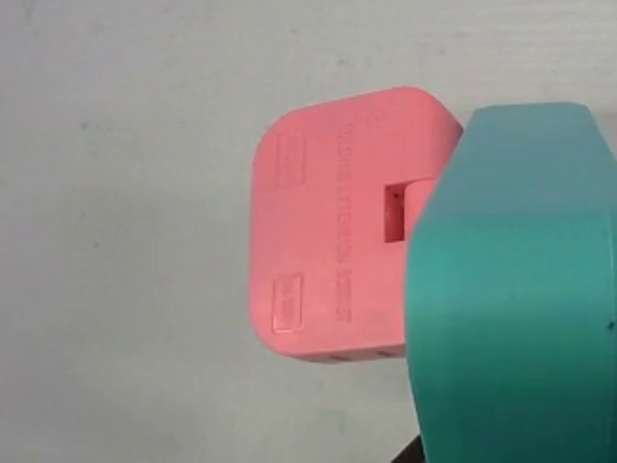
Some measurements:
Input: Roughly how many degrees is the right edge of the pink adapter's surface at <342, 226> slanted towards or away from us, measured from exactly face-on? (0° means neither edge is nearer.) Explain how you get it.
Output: Normal (right, down, forward): [-0.54, -0.29, -0.79]
Result: towards by 32 degrees
